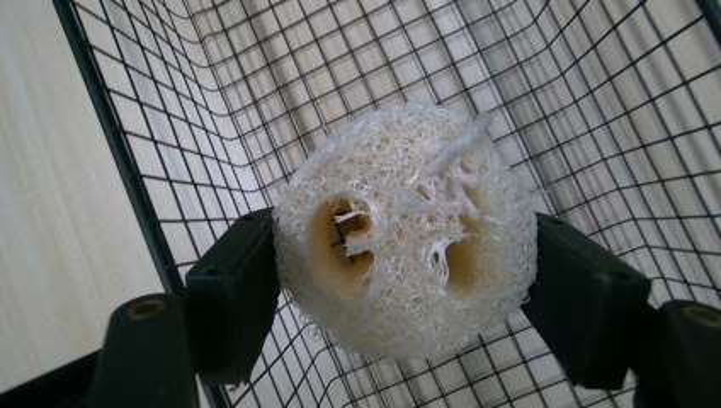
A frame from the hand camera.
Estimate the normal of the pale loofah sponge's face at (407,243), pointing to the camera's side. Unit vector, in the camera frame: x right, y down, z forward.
[-0.05, 0.15, -0.99]
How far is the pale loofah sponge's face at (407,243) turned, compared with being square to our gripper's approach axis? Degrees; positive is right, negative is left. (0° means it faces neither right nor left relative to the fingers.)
-3
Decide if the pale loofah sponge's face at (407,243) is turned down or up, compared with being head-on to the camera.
down
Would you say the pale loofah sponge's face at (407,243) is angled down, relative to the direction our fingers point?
no
